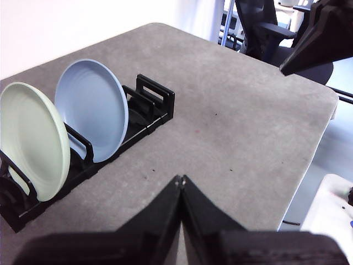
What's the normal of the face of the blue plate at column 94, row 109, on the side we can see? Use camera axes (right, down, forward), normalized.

x=-0.44, y=0.11, z=-0.89

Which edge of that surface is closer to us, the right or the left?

the right edge

